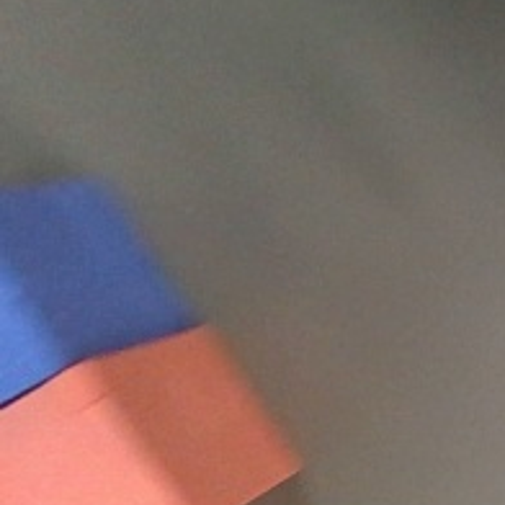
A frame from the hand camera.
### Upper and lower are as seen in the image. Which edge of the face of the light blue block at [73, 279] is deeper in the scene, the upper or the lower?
The upper edge.

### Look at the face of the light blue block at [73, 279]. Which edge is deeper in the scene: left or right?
The right edge.

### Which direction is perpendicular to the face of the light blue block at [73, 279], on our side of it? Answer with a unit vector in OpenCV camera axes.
x=0.61, y=-0.60, z=-0.52

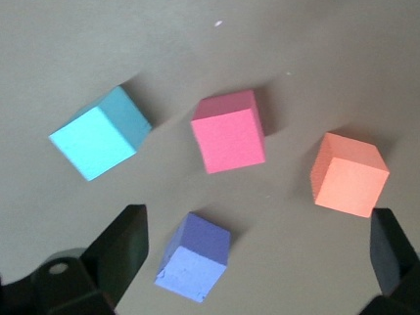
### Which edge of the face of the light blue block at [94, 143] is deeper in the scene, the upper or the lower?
The lower edge.

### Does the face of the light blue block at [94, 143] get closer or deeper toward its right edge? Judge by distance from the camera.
Closer.

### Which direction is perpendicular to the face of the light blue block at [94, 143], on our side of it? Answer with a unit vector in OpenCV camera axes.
x=-0.12, y=0.47, z=-0.88

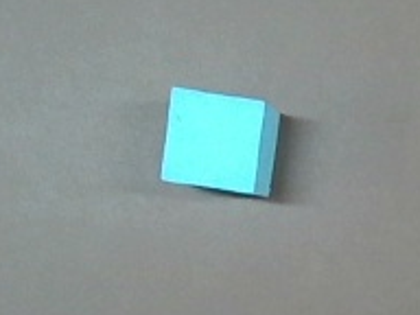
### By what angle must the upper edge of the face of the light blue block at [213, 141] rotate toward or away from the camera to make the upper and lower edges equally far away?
Turn it 6 degrees toward the camera.

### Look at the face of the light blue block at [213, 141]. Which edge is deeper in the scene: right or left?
The left edge.

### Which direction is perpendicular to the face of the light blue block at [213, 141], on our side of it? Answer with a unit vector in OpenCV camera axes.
x=-0.23, y=-0.08, z=-0.97

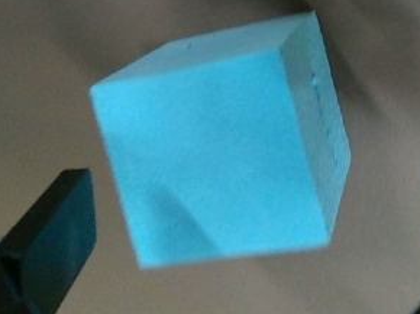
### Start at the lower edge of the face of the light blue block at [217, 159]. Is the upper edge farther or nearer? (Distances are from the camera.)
Nearer.

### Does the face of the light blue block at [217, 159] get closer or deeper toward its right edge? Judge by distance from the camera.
Closer.

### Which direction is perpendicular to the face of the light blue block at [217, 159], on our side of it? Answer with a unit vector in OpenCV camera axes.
x=-0.31, y=0.39, z=-0.86

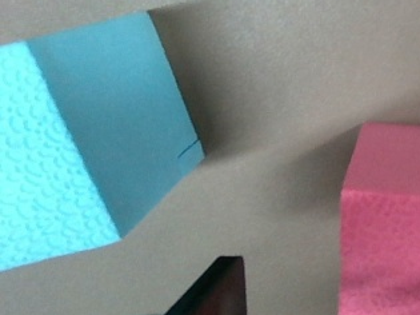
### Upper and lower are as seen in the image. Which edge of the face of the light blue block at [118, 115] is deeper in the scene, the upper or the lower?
The upper edge.

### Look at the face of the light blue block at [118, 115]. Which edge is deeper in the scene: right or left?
The right edge.

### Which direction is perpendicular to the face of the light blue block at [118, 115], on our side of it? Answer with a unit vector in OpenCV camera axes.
x=0.86, y=-0.23, z=-0.45

